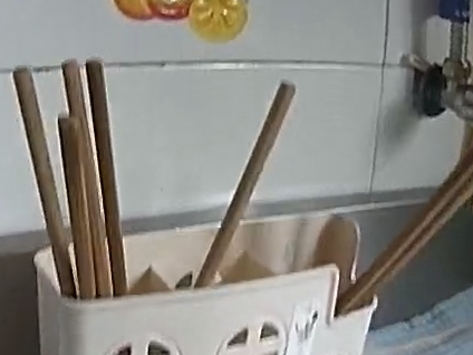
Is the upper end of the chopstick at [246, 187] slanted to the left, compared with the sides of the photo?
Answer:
no
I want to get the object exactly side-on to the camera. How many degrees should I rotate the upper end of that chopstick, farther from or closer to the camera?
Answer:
turn it 15° farther from the camera
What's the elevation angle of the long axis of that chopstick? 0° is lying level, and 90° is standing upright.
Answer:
72°
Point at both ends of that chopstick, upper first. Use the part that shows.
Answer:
[289, 83] and [200, 290]
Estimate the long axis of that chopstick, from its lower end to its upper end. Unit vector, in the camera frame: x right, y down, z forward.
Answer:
(0.38, -0.89, -0.25)
